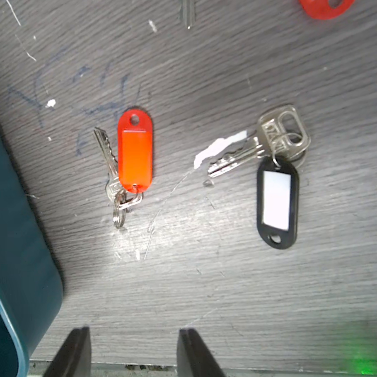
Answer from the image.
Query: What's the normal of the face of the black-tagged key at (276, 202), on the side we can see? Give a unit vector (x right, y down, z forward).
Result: x=-0.50, y=0.31, z=-0.81
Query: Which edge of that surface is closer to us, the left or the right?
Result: The right edge.
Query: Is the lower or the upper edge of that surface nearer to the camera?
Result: The upper edge.
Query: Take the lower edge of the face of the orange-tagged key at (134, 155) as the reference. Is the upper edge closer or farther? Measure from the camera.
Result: Closer.
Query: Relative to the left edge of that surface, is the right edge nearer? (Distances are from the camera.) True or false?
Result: True.
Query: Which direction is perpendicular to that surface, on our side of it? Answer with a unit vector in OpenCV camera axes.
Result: x=-0.13, y=0.30, z=-0.94
